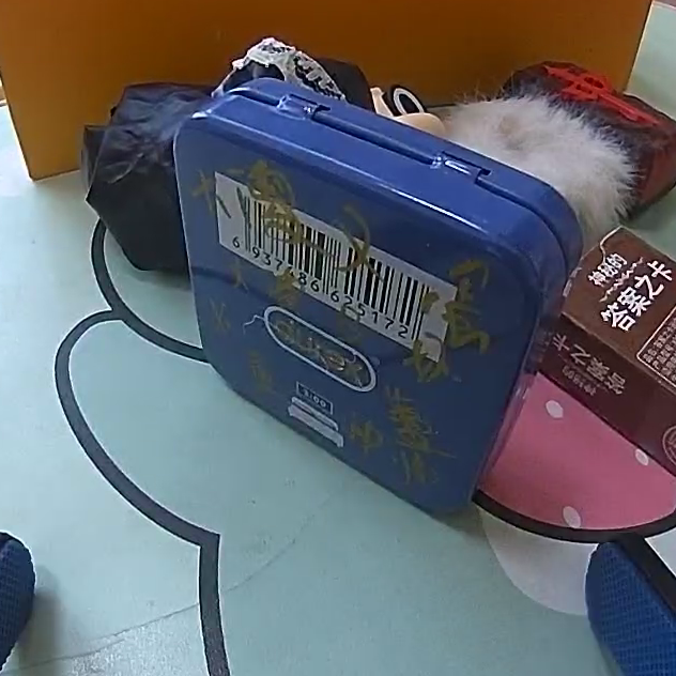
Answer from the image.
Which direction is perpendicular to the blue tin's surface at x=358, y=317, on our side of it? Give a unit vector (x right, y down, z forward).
x=-0.56, y=0.58, z=-0.59
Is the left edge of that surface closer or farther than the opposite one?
Farther
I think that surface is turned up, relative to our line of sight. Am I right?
No
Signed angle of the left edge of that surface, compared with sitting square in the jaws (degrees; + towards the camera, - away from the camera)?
-36
